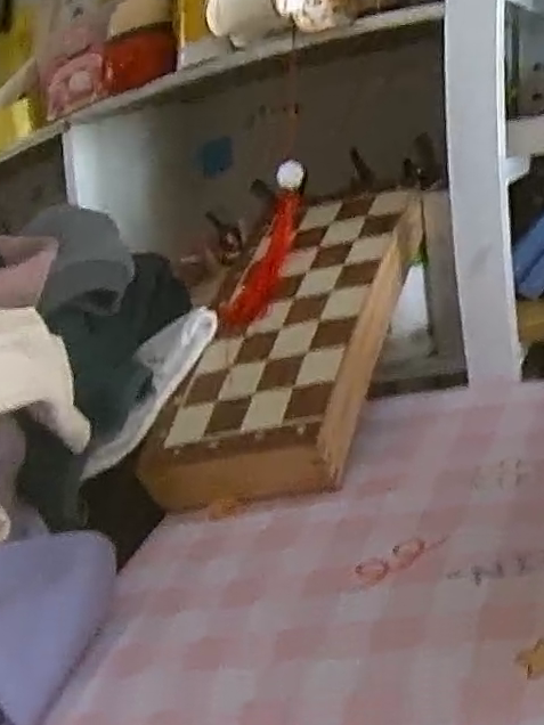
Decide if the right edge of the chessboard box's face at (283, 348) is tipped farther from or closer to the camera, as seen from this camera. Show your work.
Normal (right, down, forward): (-0.39, -0.72, -0.58)
Result: closer
